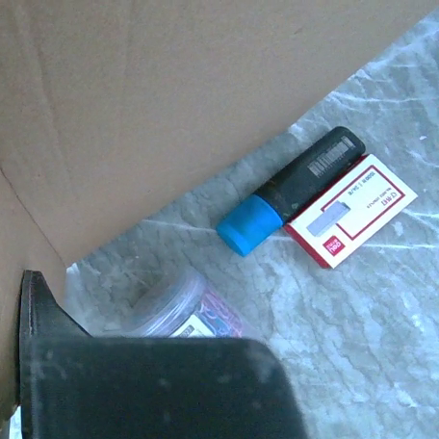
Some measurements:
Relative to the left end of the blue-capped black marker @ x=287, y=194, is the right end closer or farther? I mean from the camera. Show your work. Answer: Ends: right x=356, y=135; left x=226, y=244
Axis, left to right (right, down, forward): x=0.71, y=-0.64, z=0.30
Result: farther
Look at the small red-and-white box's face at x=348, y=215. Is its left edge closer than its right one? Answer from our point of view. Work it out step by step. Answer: Normal (right, down, forward): x=0.27, y=-0.11, z=-0.96
Result: yes
